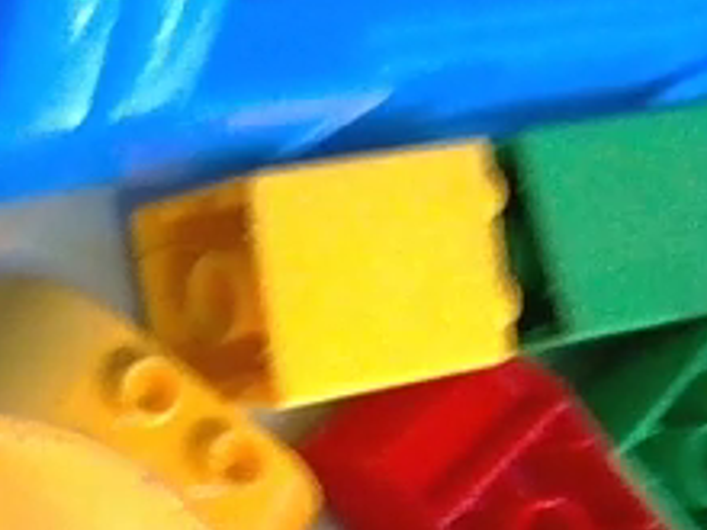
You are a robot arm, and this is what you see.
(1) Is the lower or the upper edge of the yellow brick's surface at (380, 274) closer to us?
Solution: The lower edge
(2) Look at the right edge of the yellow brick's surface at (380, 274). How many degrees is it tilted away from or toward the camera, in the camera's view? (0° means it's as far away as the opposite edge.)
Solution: Away from the camera by 38 degrees
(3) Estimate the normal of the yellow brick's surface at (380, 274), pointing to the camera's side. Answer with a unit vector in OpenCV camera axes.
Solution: (0.58, -0.23, -0.78)
